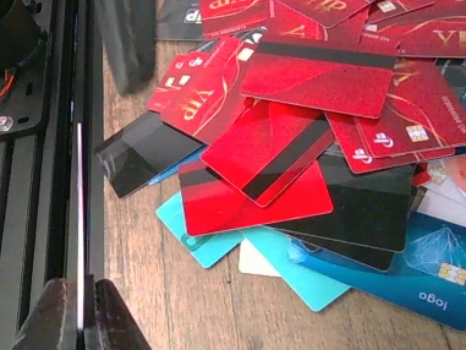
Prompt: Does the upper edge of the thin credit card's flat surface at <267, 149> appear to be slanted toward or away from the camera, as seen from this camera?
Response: away

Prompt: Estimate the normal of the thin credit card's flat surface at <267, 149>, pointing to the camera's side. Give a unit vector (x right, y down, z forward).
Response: x=-0.08, y=-0.46, z=-0.89

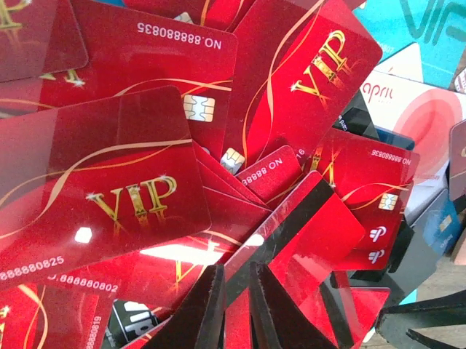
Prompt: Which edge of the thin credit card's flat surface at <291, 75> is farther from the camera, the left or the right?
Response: right

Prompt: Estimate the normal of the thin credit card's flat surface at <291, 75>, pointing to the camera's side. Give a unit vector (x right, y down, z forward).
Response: x=0.28, y=0.28, z=-0.92

